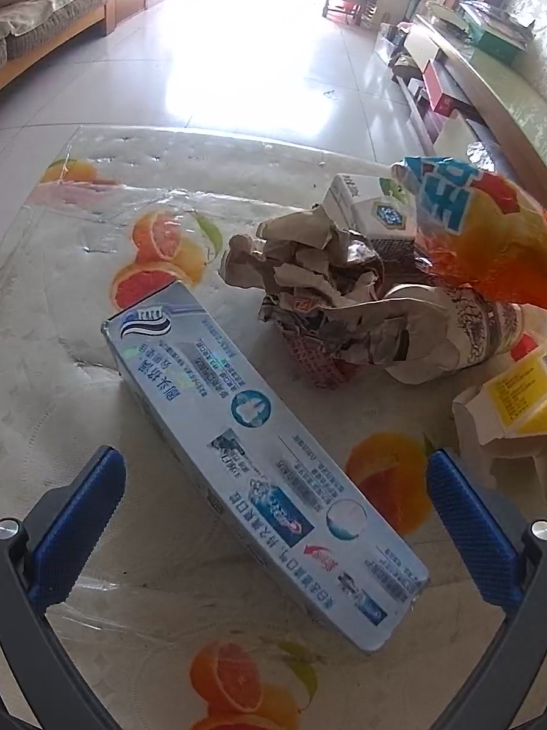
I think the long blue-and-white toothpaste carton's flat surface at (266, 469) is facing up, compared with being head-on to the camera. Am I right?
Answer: yes
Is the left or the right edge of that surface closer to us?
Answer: left
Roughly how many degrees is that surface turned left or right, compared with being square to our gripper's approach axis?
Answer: right by 12°
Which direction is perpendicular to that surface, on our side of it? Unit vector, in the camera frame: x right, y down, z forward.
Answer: (0.16, -0.44, -0.89)
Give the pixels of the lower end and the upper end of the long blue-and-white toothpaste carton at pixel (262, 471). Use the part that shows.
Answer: (406, 625) and (131, 301)
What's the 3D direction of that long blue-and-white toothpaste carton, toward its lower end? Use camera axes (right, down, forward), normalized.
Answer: (0.64, 0.73, -0.24)
